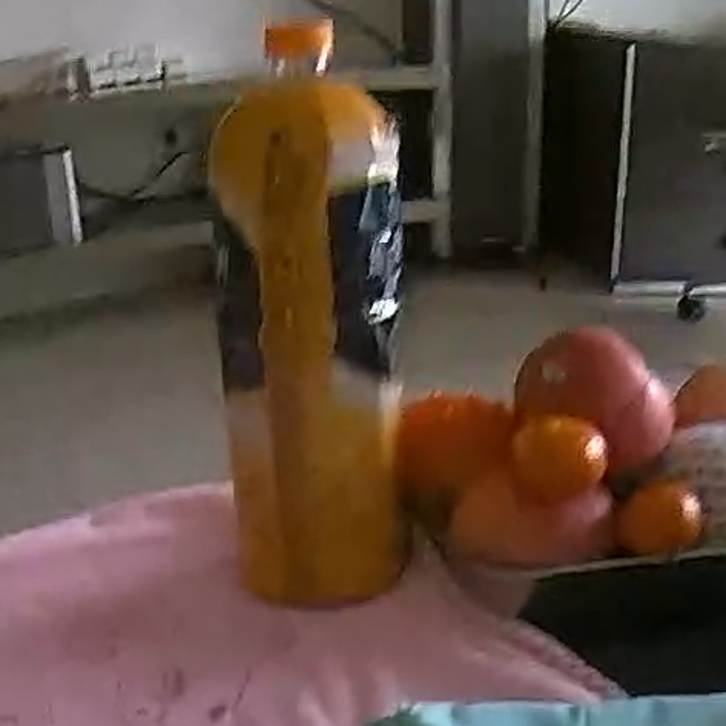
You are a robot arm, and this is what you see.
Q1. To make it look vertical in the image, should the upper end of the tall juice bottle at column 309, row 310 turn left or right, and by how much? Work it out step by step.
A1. Ends: upper column 309, row 21; lower column 314, row 605
Result: 0°

